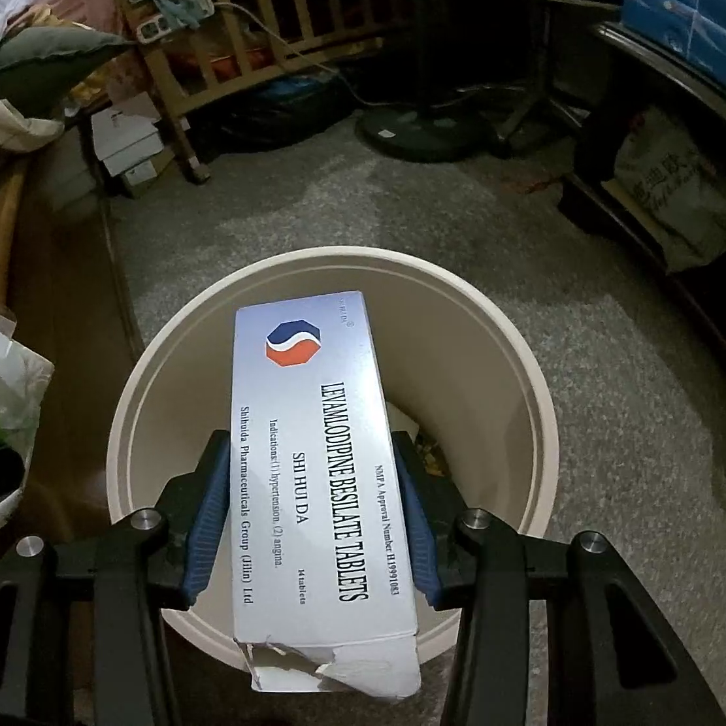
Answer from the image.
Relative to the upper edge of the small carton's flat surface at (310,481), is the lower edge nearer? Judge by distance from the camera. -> yes
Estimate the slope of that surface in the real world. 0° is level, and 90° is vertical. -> 7°
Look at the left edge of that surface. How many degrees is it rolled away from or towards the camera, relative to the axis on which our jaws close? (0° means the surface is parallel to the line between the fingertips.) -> away from the camera by 13°
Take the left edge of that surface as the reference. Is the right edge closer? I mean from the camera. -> yes
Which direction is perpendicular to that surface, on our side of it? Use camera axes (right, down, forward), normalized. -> [-0.10, -0.55, -0.83]
